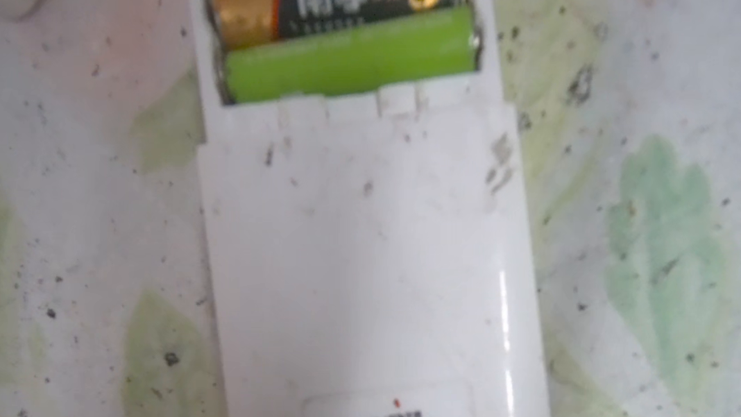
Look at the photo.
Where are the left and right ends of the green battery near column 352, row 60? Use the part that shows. column 224, row 80 and column 478, row 40
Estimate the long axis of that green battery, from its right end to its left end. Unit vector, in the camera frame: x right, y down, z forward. [-0.99, 0.15, 0.07]
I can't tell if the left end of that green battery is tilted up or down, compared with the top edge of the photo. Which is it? down
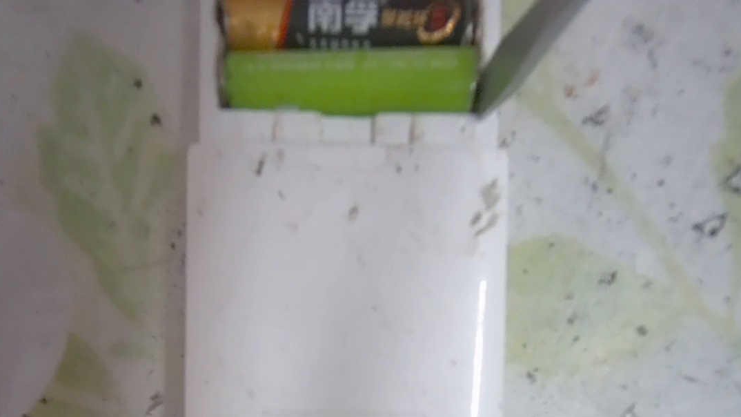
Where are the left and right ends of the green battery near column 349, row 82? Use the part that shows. column 223, row 84 and column 476, row 80
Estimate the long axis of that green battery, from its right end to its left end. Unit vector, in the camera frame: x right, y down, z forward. [-1.00, 0.00, -0.03]
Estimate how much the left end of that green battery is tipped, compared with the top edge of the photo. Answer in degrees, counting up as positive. -1
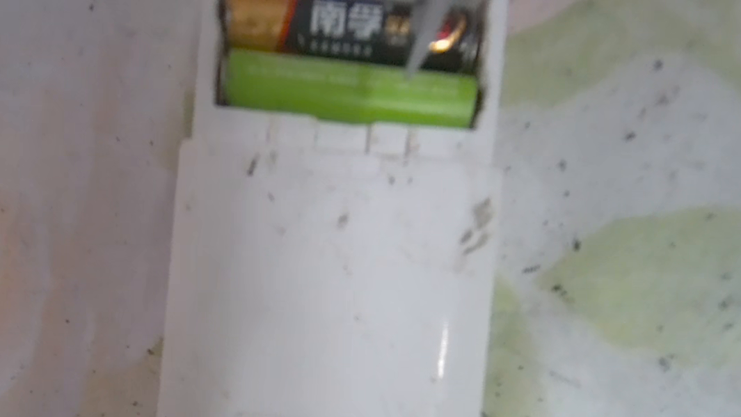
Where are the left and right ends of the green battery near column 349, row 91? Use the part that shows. column 224, row 74 and column 475, row 109
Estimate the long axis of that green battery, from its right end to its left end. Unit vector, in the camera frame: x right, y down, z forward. [-0.98, -0.15, -0.12]
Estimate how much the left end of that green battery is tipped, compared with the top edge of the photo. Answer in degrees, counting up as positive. 8
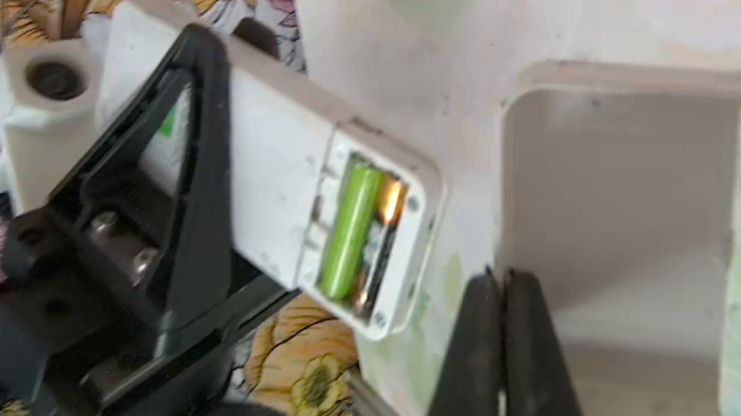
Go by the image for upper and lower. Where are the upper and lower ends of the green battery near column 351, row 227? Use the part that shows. column 368, row 161 and column 331, row 299
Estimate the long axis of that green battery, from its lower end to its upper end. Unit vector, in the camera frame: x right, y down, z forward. [0.22, -0.81, -0.54]
